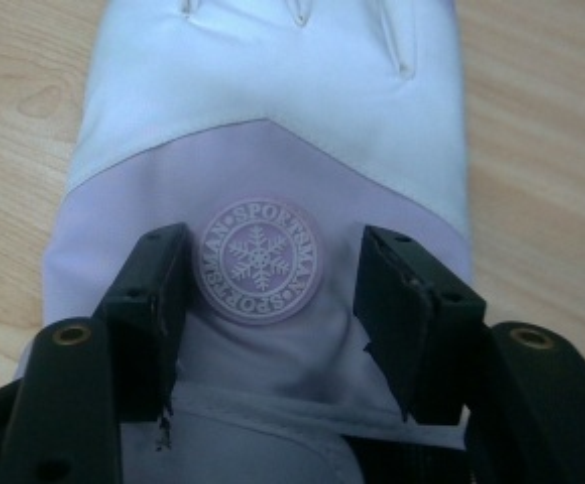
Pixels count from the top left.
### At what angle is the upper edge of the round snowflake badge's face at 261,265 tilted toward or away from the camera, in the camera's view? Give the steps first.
Normal (right, down, forward): x=0.07, y=-0.09, z=-0.99
Result: Away by 2 deg.

